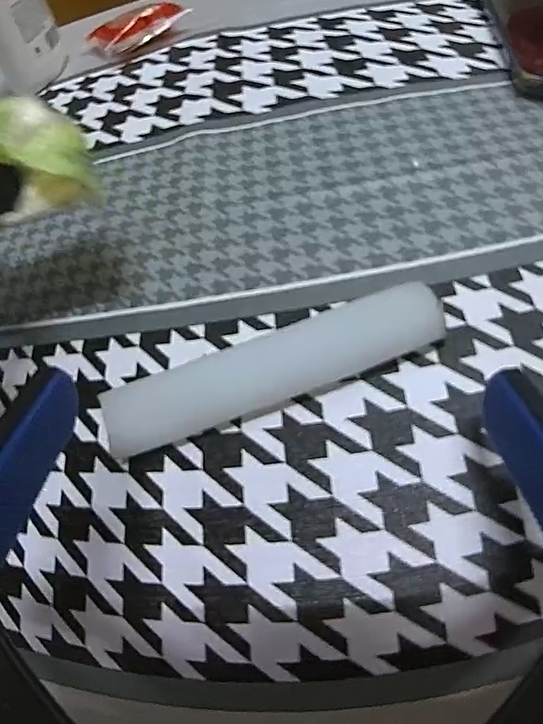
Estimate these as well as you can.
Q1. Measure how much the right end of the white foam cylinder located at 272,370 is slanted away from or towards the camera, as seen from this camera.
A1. Towards by 3 degrees.

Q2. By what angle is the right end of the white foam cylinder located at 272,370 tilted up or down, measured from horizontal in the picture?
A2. Up by 21 degrees.

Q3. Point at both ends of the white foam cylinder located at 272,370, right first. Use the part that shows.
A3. 438,298 and 102,430

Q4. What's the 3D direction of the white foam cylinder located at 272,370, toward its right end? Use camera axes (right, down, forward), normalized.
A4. x=0.93, y=-0.37, z=-0.04

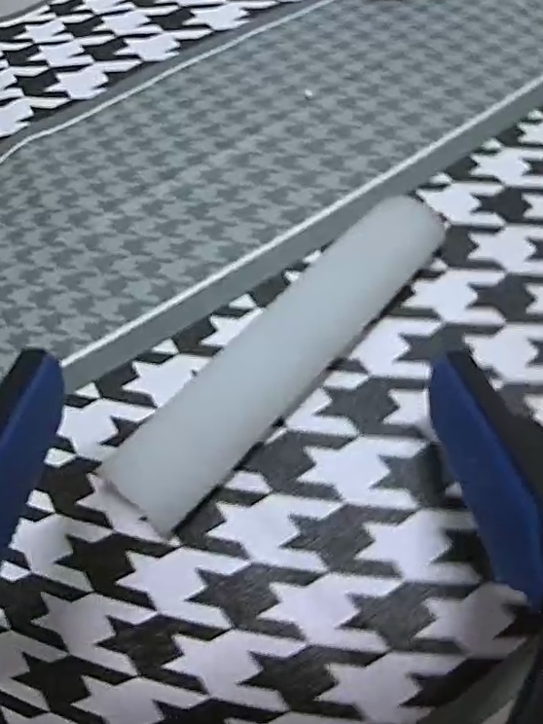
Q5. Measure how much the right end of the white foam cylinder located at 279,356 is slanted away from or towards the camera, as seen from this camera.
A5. Away by 17 degrees.

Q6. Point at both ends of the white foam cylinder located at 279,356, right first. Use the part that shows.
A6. 425,203 and 125,500

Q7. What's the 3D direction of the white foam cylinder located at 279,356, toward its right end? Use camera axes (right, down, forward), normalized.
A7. x=0.69, y=-0.69, z=0.24

